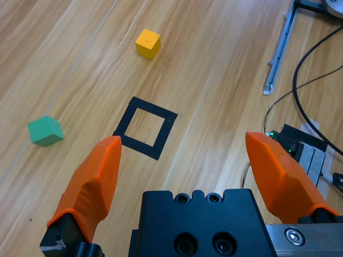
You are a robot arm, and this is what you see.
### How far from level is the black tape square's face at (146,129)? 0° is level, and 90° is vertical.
0 degrees

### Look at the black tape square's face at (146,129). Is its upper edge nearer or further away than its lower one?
further away

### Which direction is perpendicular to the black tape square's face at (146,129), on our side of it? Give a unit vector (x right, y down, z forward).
(-0.02, -0.29, -0.96)

